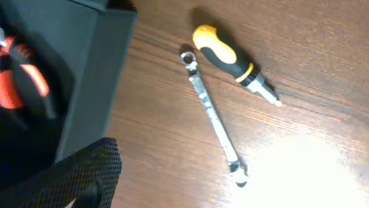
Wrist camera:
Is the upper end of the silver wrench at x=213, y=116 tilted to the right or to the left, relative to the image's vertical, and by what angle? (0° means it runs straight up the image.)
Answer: 24 degrees left
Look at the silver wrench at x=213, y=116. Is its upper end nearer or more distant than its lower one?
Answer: nearer
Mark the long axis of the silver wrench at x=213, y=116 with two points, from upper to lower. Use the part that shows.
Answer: x=184, y=52 and x=244, y=185
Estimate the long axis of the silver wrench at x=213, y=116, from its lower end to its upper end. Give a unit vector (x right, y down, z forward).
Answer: (-0.42, -0.87, -0.27)
